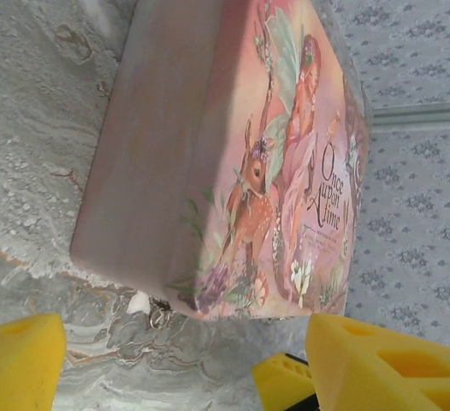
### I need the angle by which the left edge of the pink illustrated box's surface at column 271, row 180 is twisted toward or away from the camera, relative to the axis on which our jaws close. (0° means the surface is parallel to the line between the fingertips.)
toward by 50 degrees

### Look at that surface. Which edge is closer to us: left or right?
left

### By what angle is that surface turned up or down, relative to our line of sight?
down by 7 degrees

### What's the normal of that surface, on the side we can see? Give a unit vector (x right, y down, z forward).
x=0.83, y=0.09, z=-0.54

